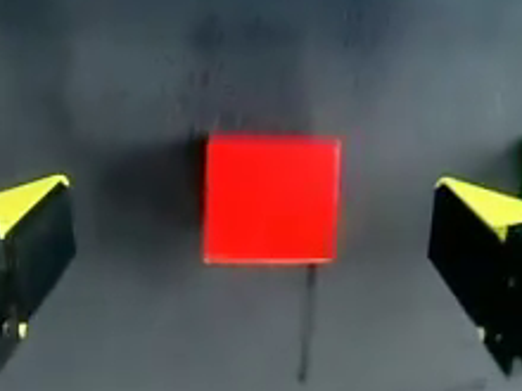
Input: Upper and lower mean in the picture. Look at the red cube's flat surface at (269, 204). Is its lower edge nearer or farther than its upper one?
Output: farther
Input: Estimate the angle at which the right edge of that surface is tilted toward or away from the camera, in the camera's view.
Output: away by 7 deg
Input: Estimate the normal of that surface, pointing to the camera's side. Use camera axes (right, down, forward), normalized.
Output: (0.10, 0.13, -0.99)
